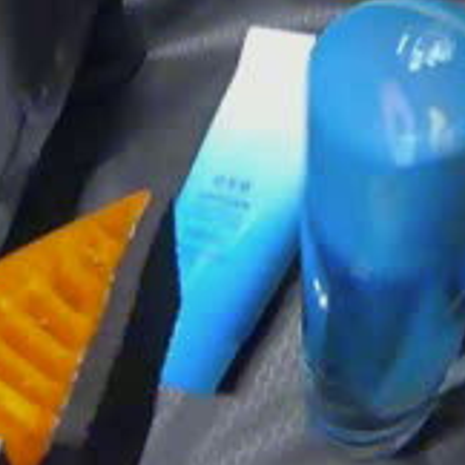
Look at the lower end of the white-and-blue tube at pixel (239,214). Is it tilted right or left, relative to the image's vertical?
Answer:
Left
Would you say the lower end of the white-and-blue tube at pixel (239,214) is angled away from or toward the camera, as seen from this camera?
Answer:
Toward the camera
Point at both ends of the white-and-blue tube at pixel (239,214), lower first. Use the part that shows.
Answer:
(202,396) and (276,29)
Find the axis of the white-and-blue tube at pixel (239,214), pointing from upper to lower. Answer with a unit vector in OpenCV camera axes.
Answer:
[-0.17, 0.97, -0.16]
